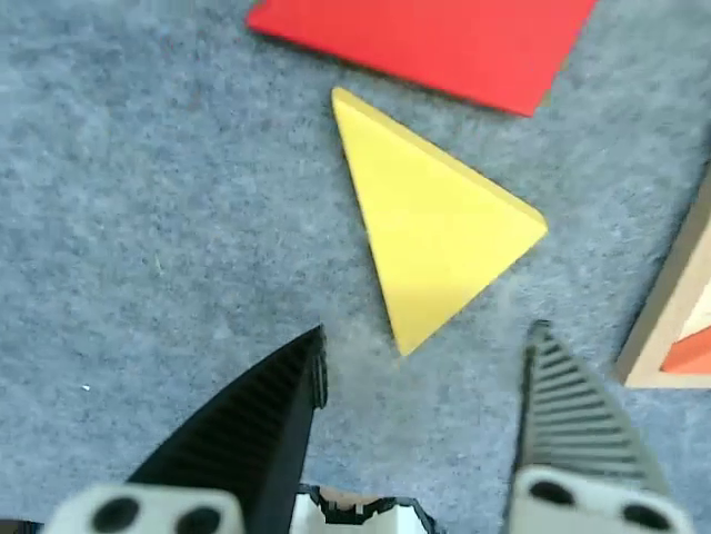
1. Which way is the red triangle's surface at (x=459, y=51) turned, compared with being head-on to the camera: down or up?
Down
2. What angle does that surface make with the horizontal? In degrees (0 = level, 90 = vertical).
1°
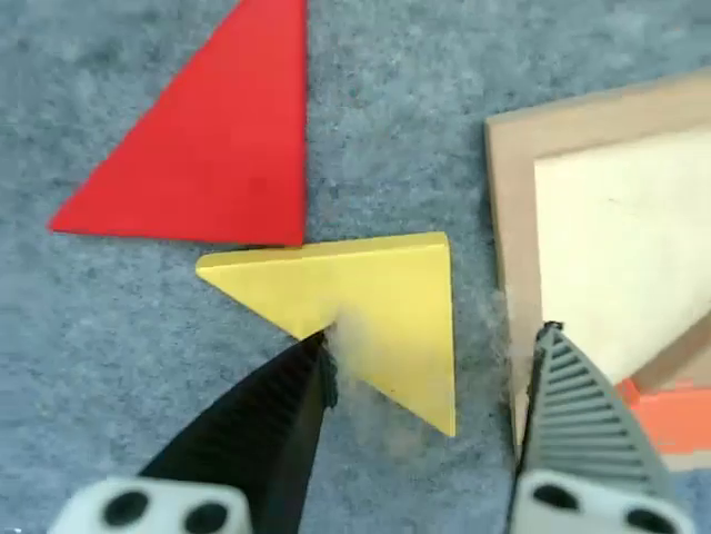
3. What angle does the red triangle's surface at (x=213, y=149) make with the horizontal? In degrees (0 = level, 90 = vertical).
1°
